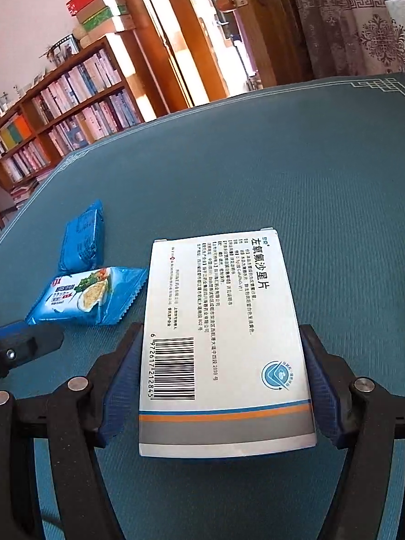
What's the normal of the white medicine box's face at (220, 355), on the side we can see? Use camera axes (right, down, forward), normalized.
[-0.17, -0.57, -0.81]
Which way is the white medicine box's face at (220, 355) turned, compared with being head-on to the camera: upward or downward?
Upward
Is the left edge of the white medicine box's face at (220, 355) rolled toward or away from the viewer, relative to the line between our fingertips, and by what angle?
7° away from the viewer
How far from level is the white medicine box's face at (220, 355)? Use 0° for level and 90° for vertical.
13°
